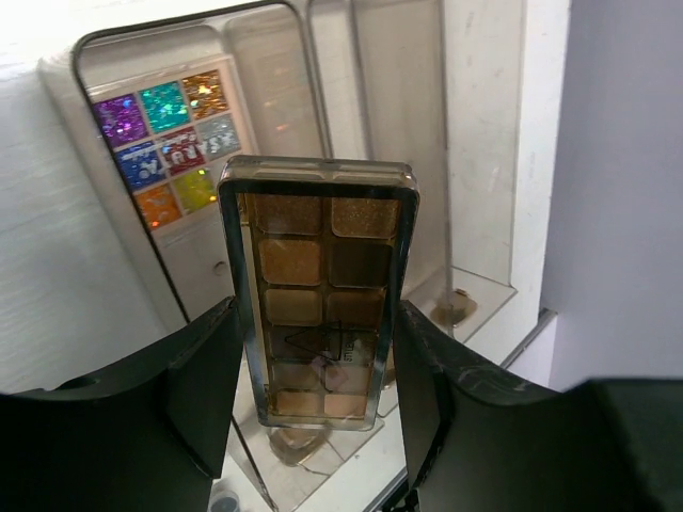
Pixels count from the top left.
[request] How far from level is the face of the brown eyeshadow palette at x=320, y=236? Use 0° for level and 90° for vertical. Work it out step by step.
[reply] Normal (right, down, forward): (-0.02, 0.69, -0.72)
Up: (0.67, 0.29, -0.68)
Result: 47 degrees
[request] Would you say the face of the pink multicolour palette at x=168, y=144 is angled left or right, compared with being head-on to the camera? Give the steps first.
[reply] Normal (right, down, forward): (0.68, 0.30, -0.67)
Result: right
